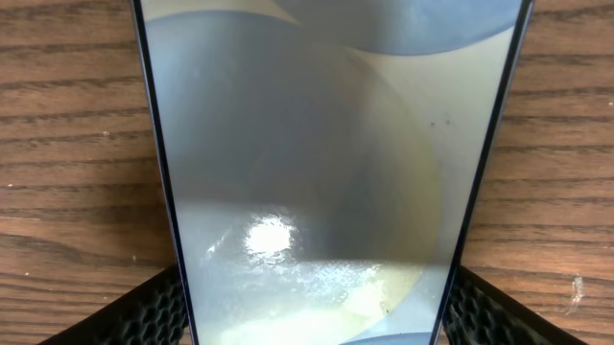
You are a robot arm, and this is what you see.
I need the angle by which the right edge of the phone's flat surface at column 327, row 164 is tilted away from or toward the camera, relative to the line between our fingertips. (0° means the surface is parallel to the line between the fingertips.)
1 degree toward the camera
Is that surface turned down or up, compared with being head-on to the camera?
down
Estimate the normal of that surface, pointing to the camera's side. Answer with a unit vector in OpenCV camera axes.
x=-0.02, y=0.37, z=-0.93
